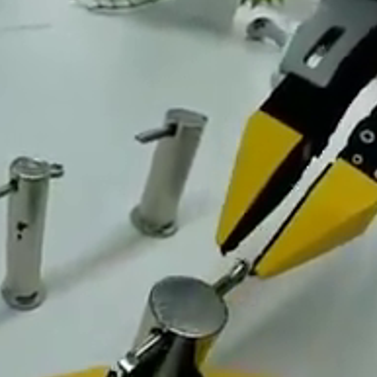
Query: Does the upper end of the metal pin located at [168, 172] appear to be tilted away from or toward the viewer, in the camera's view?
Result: toward
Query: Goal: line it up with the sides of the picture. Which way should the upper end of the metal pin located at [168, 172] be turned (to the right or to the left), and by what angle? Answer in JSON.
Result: {"turn": "left", "degrees": 16}
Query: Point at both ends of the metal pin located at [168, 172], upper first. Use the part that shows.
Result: [186, 109] and [150, 236]
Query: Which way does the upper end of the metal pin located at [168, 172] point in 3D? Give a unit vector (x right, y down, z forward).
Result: x=0.27, y=-0.80, z=-0.54
